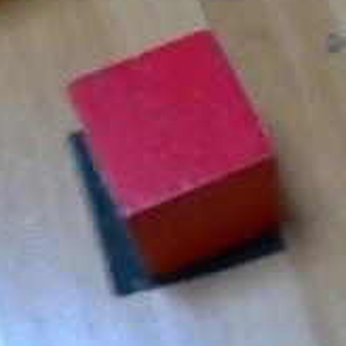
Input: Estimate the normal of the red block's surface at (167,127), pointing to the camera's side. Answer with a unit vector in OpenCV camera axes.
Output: (-0.15, -0.47, -0.87)
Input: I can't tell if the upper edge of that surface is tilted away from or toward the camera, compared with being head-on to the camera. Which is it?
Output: away
